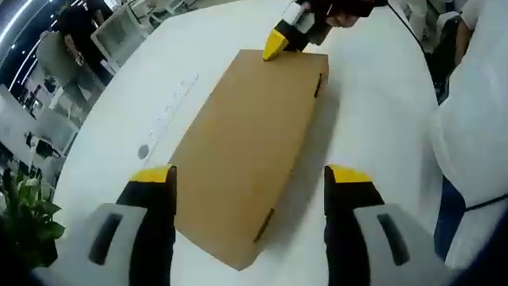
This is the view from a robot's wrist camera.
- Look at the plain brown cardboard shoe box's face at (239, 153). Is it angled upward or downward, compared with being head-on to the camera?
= Up.
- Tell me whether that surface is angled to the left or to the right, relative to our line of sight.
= Left.
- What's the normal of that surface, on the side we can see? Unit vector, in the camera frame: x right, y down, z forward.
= [-0.30, -0.38, -0.87]
